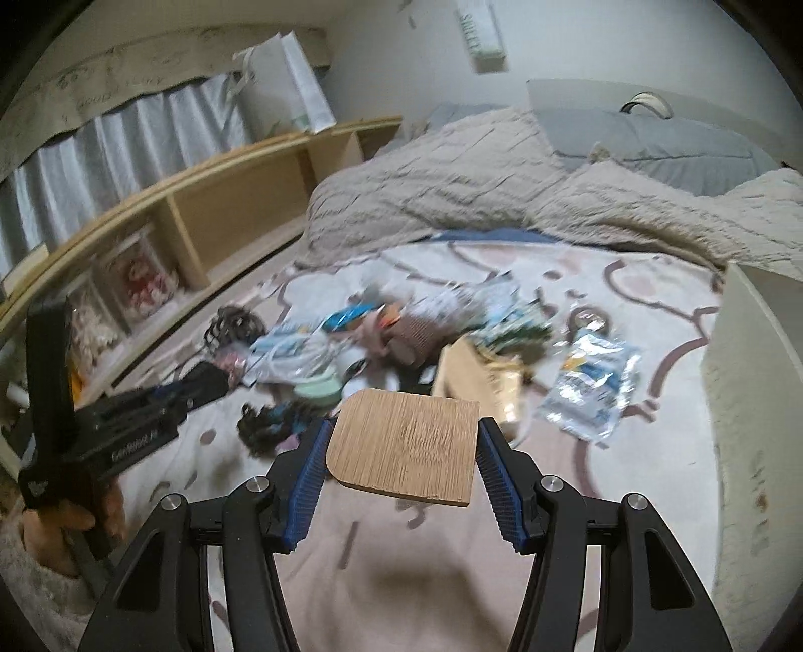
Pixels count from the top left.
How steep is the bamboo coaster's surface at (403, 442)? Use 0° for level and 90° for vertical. 11 degrees
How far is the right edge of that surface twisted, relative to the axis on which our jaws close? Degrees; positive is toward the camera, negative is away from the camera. 5
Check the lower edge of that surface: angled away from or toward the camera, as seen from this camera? Toward the camera
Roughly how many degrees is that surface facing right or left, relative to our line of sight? Left by 6 degrees
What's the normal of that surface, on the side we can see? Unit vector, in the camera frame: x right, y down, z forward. (-0.09, -0.73, -0.68)
